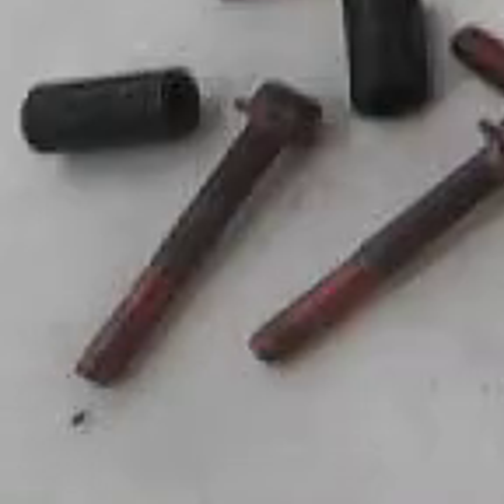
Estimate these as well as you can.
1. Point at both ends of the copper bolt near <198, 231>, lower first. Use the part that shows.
<90, 380> and <299, 93>
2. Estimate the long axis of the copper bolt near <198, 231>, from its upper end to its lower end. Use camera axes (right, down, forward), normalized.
x=-0.53, y=0.85, z=-0.04
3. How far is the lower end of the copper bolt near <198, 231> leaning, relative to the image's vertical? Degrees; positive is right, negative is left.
-36
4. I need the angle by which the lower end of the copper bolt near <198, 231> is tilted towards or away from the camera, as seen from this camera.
2 deg towards the camera.
